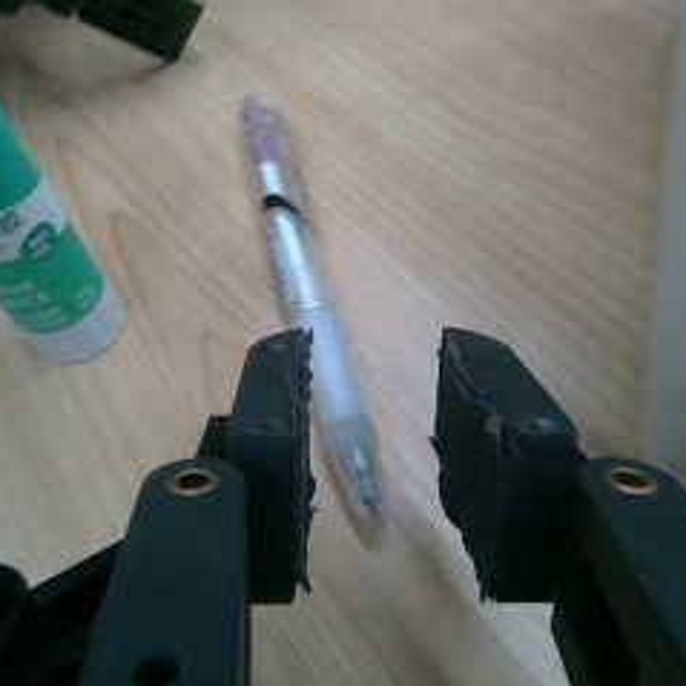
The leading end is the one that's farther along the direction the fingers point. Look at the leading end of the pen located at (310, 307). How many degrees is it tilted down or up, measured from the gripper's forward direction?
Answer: Up by 41 deg.
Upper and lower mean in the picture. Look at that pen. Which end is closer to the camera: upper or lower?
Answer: The lower end.
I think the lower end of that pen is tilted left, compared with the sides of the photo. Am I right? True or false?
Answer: False.
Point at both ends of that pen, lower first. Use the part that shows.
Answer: (370, 509) and (248, 96)
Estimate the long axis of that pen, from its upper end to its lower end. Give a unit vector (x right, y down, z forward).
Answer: (0.26, 0.83, -0.49)
